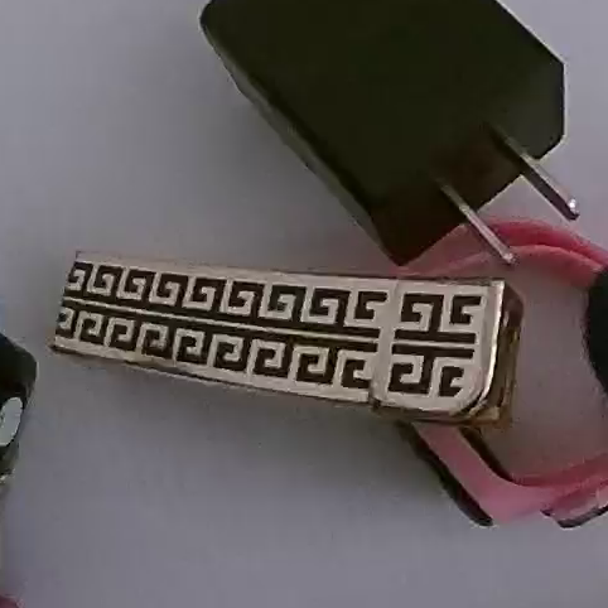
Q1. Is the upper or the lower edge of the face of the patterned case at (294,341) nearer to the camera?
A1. Lower.

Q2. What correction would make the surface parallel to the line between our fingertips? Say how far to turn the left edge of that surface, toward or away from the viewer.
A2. Turn it 31 degrees toward the viewer.

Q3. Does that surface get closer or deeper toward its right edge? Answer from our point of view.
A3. Closer.

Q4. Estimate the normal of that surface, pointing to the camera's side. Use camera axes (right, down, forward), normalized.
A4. x=-0.48, y=-0.19, z=-0.85

